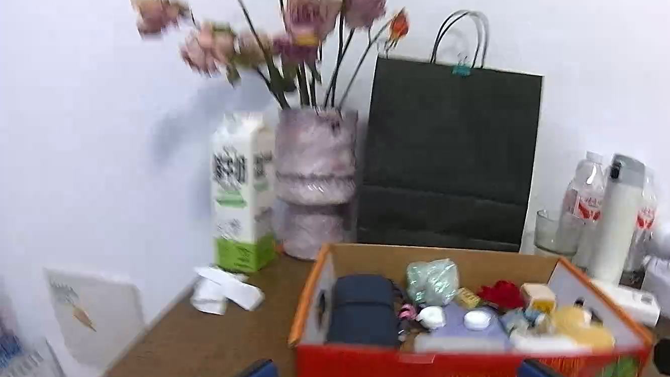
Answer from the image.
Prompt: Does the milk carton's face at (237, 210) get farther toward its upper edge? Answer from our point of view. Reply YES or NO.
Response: NO

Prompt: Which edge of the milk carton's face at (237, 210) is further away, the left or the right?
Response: the left edge

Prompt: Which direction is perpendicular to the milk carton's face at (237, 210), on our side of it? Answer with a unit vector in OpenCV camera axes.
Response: (-0.31, 0.17, -0.94)

